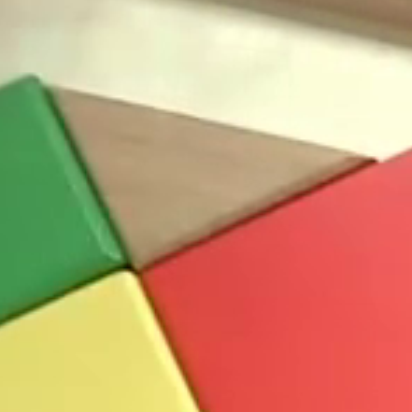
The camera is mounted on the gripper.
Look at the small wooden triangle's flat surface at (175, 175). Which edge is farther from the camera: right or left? left
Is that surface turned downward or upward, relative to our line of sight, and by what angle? up by 36 degrees
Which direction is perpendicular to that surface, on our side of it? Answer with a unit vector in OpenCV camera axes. [-0.34, -0.53, -0.78]
